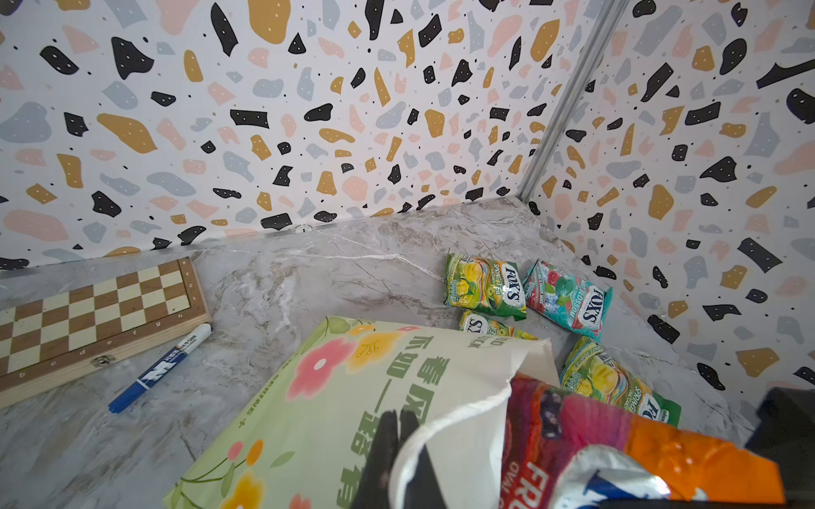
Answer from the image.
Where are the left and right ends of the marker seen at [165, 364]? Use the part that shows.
[110, 411] and [210, 325]
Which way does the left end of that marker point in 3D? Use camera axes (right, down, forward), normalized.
(-0.48, 0.59, -0.65)
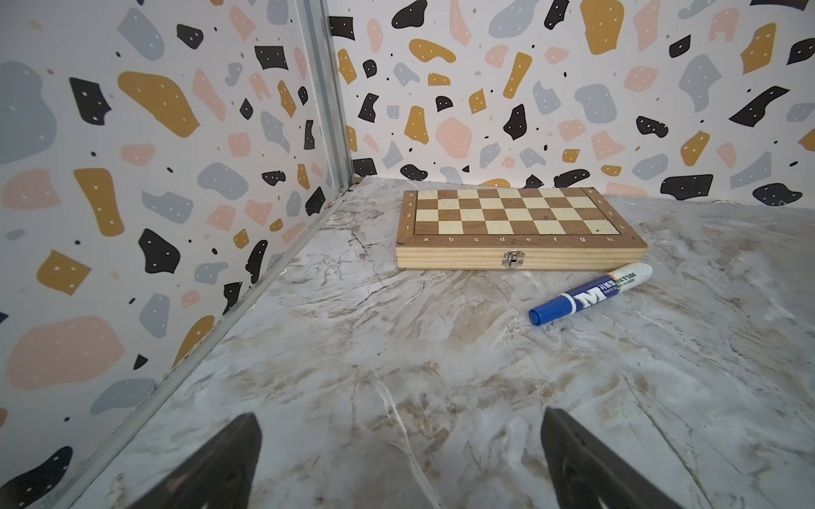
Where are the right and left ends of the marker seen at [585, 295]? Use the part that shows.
[651, 267] and [530, 319]
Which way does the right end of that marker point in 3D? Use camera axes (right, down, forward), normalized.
(0.93, -0.30, 0.22)
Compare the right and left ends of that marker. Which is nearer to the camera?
left
